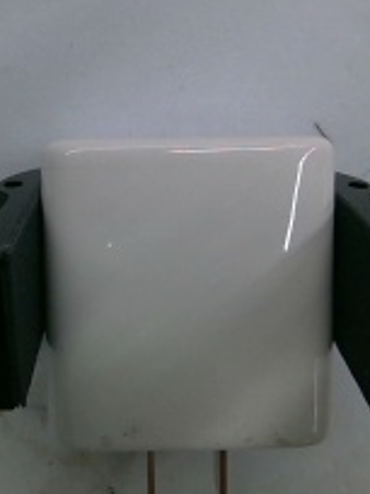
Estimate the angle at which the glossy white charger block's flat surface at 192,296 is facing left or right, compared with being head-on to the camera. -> 5° right
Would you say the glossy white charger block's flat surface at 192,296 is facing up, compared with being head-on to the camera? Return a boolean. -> False
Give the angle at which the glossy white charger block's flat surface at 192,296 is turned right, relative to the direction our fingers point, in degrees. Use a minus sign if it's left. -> -1
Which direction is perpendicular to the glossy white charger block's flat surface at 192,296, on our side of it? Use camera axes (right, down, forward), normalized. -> (0.08, 0.16, -0.98)
